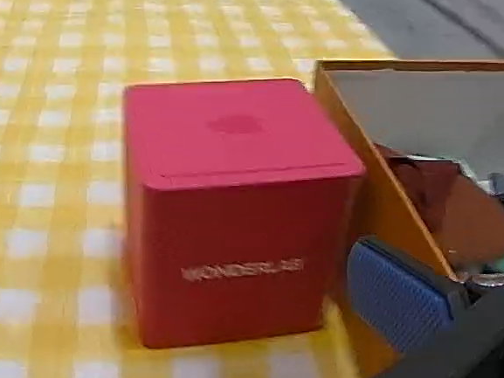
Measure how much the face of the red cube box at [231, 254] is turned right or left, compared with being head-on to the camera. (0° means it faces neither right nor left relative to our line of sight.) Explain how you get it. Normal (right, down, forward): (0.24, 0.55, -0.80)
Result: 15° right
